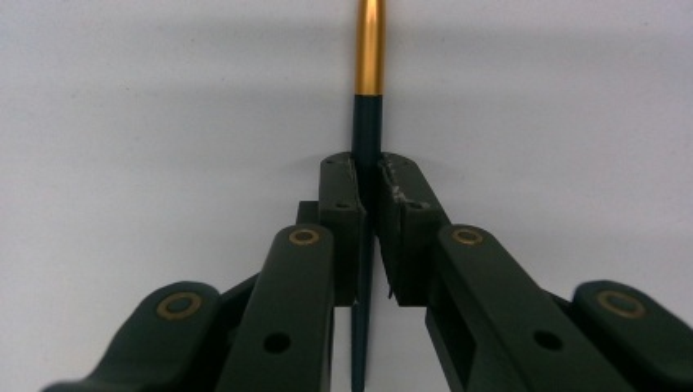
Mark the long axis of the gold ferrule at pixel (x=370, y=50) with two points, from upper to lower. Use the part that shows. (x=373, y=0) and (x=367, y=95)
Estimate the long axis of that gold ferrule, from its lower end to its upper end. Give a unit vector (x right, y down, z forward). [0.04, -0.94, -0.35]
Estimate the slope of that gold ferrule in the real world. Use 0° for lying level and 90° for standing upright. 2 degrees.
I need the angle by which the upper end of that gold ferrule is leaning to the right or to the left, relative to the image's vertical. Right by 3 degrees.
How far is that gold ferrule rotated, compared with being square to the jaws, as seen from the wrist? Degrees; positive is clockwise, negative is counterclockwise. 2
